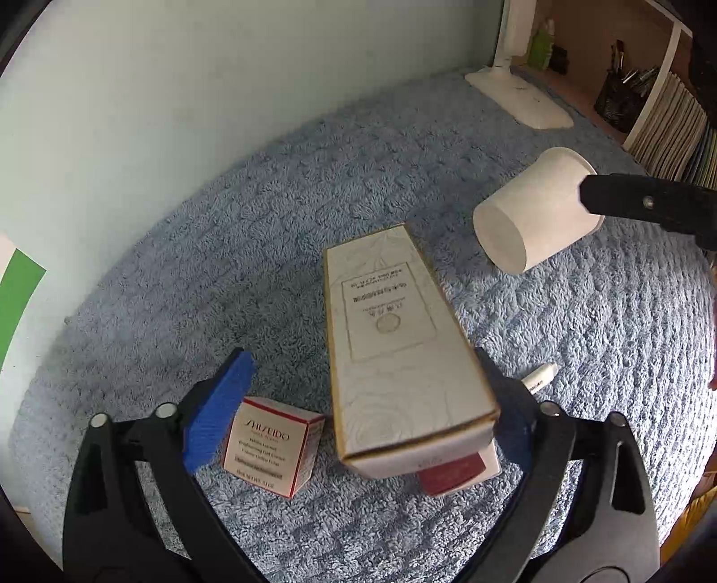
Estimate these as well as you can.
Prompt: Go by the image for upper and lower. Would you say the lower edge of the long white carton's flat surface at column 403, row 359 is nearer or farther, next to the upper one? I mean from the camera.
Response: nearer

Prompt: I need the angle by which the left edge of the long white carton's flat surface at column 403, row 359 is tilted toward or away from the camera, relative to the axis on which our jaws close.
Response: 16° away

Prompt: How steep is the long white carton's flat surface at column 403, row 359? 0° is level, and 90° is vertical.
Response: 27°

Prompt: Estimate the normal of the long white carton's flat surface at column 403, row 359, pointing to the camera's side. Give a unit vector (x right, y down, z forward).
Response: x=-0.26, y=-0.71, z=-0.65

